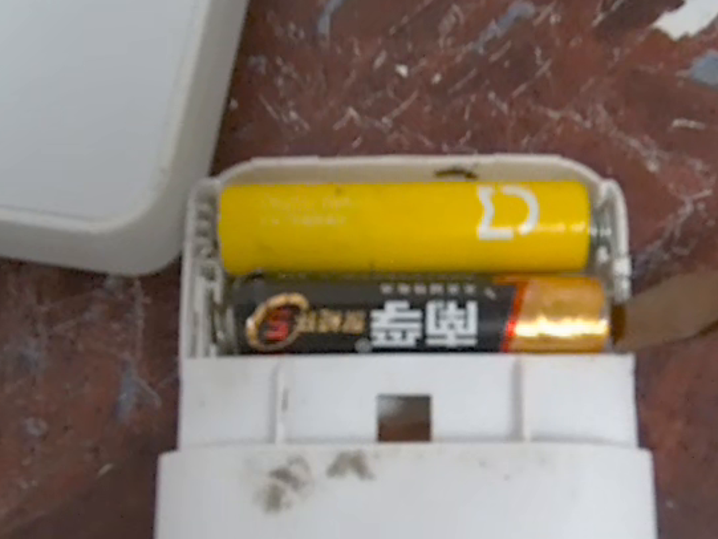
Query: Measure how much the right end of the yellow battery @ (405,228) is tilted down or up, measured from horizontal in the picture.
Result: Up by 1°.
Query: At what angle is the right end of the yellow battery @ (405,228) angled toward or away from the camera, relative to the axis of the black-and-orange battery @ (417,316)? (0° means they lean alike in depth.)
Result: 0°.
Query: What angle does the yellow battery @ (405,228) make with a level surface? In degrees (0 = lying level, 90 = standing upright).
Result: 0°.
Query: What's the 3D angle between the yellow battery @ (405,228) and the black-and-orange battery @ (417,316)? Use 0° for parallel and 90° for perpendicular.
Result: 0°.
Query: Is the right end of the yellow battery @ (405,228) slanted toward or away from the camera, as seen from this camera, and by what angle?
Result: Toward by 2°.
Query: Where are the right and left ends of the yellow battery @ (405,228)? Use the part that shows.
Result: (591,225) and (218,231)
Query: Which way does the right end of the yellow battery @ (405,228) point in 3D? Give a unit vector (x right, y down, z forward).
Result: [1.00, -0.02, -0.09]
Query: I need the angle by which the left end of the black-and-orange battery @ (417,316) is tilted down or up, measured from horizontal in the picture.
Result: Down by 1°.
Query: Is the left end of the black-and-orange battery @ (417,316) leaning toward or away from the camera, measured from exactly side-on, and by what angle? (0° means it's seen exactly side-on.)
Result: Away by 2°.
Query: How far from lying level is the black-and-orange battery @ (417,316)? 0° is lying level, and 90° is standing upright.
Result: 0°.
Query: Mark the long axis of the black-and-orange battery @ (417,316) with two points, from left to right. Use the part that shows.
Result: (225,318) and (610,314)
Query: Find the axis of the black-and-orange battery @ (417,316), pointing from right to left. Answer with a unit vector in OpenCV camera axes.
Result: [-1.00, 0.02, 0.09]
